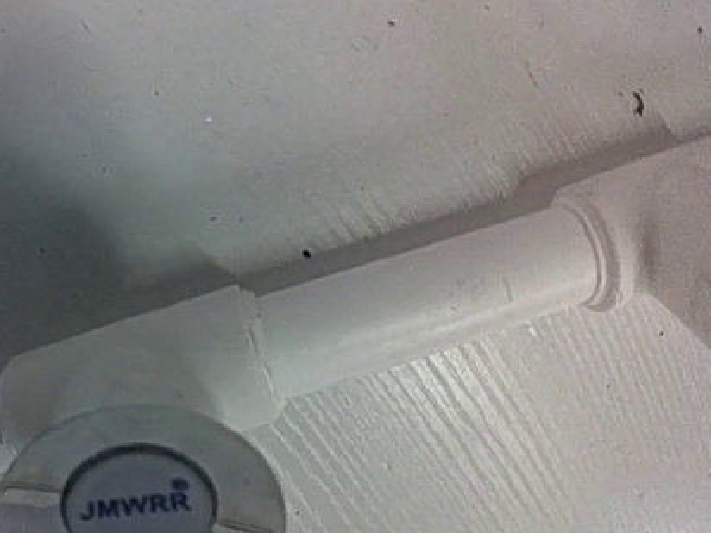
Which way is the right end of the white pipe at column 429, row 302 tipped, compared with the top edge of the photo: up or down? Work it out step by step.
Ends: right column 593, row 243; left column 265, row 355
Result: up

